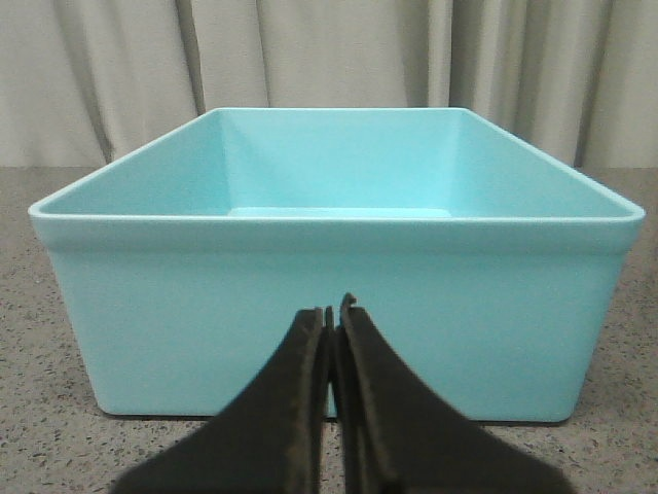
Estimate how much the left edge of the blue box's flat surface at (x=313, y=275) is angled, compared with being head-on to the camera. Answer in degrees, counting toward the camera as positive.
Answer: -4
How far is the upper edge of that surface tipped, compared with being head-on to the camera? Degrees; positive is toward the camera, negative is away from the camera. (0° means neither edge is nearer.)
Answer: 32
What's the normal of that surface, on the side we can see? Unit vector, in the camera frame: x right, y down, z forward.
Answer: (-0.02, 0.47, -0.88)
